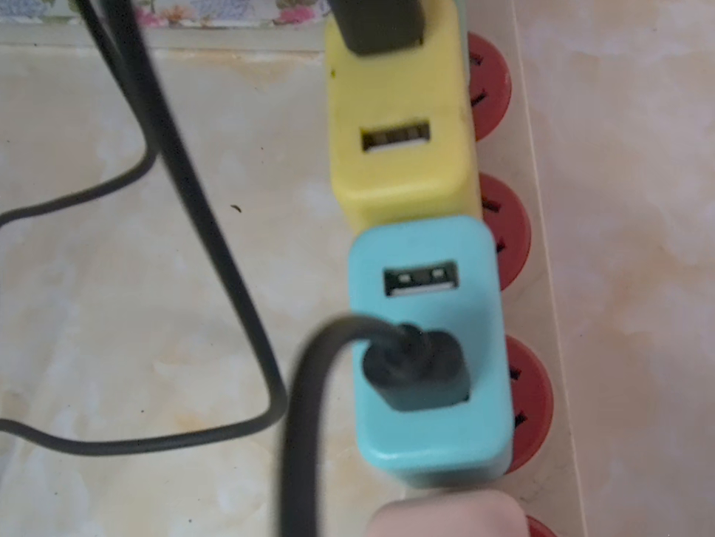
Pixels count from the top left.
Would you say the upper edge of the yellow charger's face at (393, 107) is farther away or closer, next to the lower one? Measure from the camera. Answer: Farther away
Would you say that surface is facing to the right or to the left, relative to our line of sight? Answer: Left
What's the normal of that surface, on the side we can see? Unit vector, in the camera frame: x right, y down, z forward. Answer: x=-0.27, y=-0.38, z=-0.88
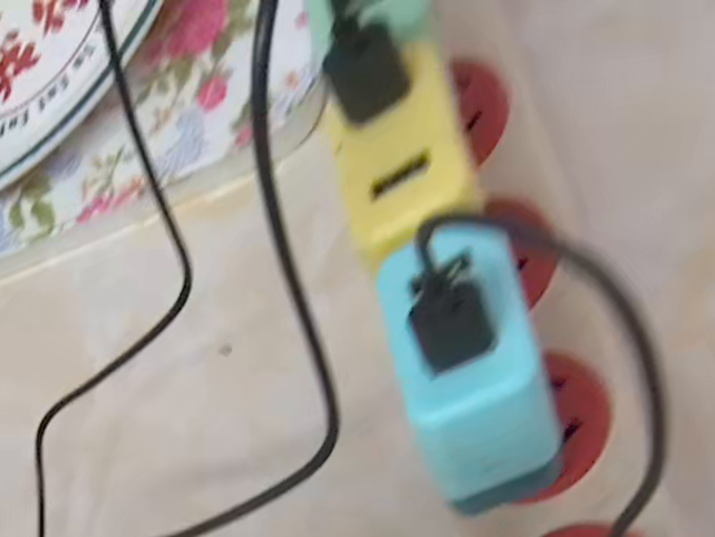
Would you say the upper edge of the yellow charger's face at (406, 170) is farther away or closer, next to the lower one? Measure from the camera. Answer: Farther away
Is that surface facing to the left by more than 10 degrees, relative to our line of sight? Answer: Yes
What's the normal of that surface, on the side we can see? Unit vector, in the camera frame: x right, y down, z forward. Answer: x=-0.33, y=-0.50, z=-0.80
